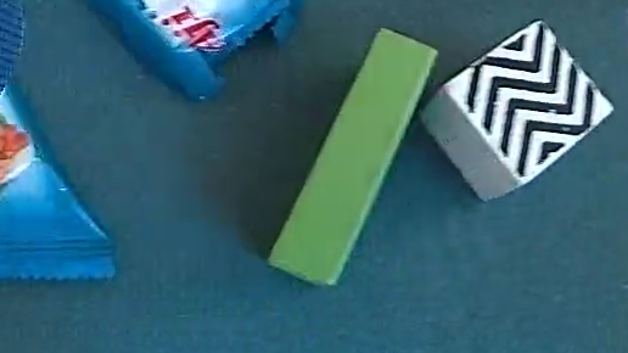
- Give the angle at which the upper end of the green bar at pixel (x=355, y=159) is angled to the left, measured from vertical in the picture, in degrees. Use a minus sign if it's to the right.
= -24
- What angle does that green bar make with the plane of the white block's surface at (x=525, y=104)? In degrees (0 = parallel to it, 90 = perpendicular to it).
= 0 degrees
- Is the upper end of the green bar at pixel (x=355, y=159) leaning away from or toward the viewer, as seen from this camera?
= Away from the viewer
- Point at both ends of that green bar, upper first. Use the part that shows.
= (x=408, y=37) and (x=299, y=278)
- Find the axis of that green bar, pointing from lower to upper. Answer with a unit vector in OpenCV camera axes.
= (0.41, -0.90, 0.17)
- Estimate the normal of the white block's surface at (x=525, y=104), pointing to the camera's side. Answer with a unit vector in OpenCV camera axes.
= (0.08, -0.15, -0.99)
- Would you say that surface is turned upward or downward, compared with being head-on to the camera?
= Upward
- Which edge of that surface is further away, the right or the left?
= The right edge
